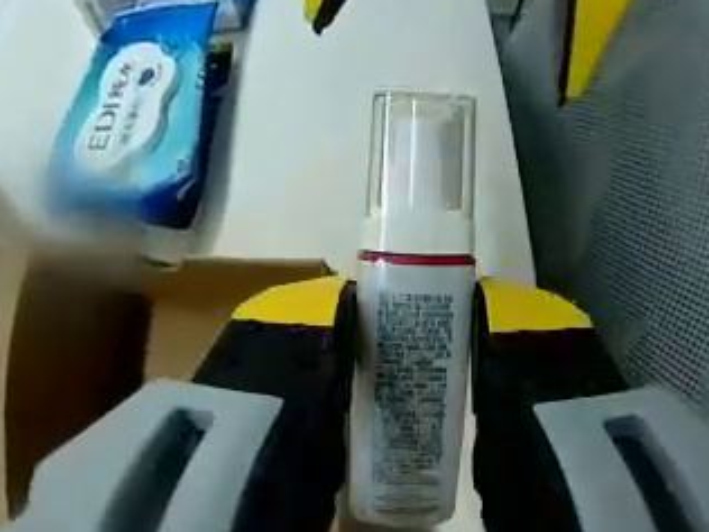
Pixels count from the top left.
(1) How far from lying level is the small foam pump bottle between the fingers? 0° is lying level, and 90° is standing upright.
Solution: 19 deg
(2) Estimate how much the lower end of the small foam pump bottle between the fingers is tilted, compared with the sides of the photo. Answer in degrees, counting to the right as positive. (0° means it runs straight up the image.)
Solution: -3
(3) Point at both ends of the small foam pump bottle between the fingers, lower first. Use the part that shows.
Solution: x=400, y=526 and x=426, y=93
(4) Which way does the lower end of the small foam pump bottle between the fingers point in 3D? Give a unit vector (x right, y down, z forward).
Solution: (-0.08, 1.00, 0.03)
